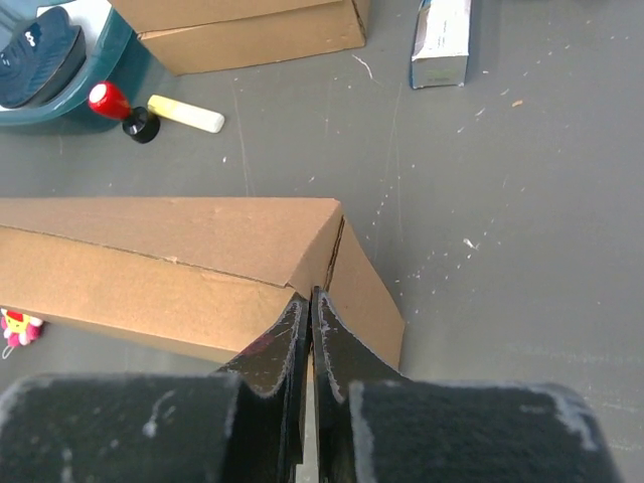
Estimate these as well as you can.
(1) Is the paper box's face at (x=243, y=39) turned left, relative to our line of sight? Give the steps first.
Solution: Normal (right, down, forward): [-0.17, 0.93, -0.32]
Result: yep
